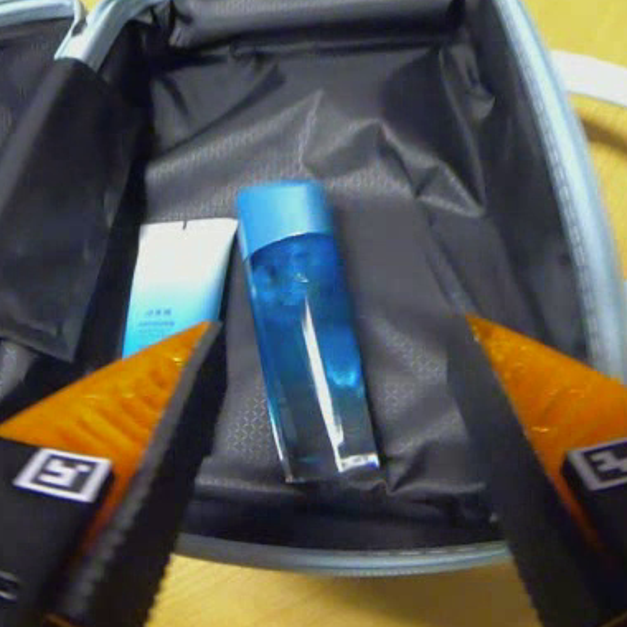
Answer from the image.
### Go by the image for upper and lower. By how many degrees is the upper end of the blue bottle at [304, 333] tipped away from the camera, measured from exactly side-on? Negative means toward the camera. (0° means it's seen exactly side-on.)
6

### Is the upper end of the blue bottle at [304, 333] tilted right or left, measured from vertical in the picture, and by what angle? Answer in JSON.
{"direction": "left", "degrees": 11}

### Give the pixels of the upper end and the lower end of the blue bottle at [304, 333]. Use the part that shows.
[277, 182] and [336, 480]

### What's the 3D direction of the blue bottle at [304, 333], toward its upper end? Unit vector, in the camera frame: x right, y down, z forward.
x=-0.16, y=-0.98, z=0.13

